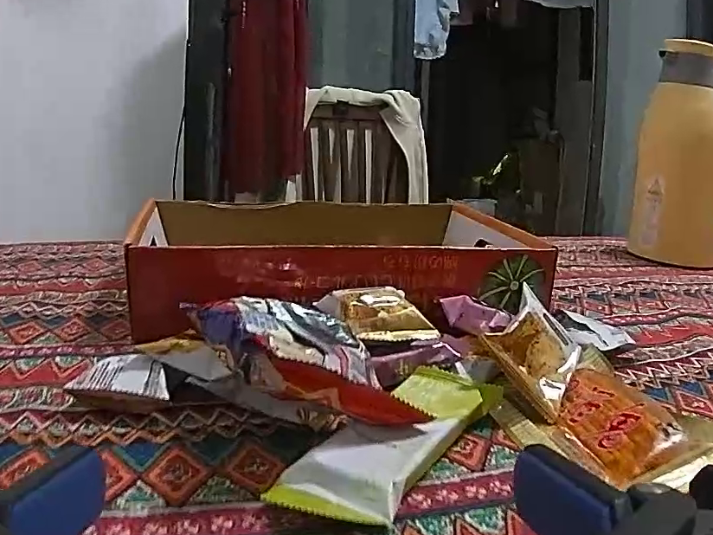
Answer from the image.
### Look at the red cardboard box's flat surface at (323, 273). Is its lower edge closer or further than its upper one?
Further

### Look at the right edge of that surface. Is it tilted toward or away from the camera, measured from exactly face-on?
Away from the camera

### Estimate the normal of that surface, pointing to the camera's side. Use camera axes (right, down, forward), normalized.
[0.23, 0.26, -0.94]

